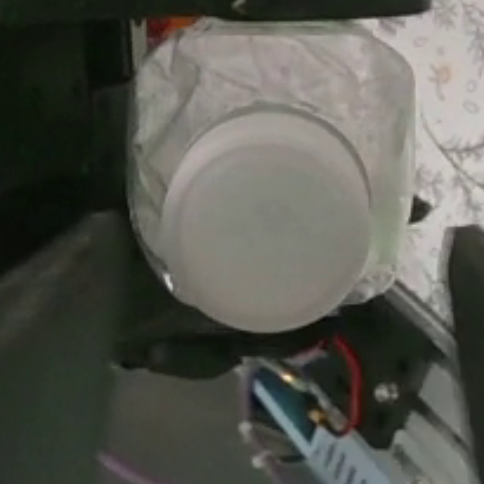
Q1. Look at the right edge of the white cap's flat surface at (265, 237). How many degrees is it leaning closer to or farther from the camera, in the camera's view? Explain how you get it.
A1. Normal (right, down, forward): (-0.14, 0.34, -0.93)
Result: 7 degrees closer

